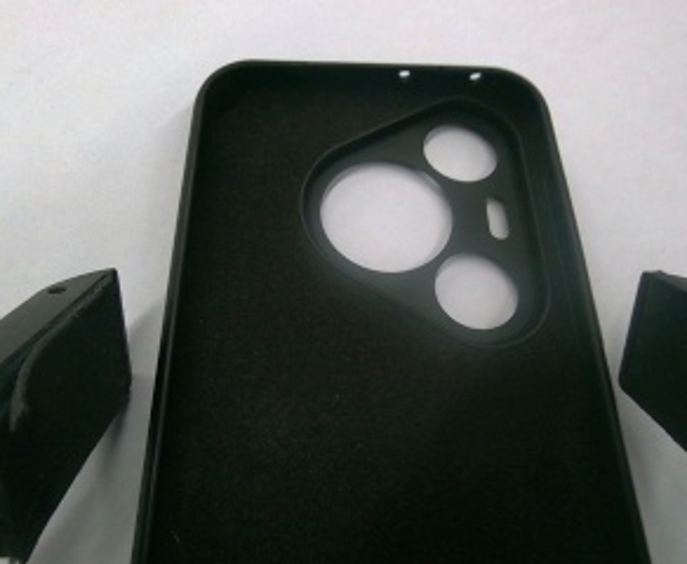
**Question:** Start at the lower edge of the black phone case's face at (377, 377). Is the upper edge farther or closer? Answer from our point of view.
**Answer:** Farther

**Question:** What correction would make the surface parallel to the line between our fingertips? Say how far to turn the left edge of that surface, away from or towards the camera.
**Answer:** Turn it 1° away from the camera

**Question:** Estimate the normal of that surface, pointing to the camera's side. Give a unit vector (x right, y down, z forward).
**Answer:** [0.07, -0.39, -0.92]

